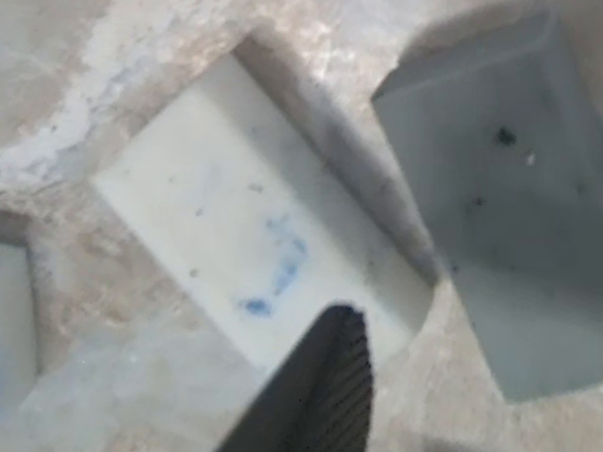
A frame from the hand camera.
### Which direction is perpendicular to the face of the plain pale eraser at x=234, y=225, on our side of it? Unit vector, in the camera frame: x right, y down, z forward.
[-0.39, 0.54, -0.75]

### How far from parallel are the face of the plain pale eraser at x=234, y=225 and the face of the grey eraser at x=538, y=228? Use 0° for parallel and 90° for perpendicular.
3 deg

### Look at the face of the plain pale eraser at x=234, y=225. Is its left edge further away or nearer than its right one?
Further away

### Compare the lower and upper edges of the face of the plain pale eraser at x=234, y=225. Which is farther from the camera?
Lower

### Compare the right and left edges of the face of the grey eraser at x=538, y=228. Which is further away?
Left

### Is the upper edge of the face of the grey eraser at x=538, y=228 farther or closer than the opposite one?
Closer

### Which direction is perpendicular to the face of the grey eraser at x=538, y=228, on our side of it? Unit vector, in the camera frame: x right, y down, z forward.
[-0.44, 0.53, -0.72]

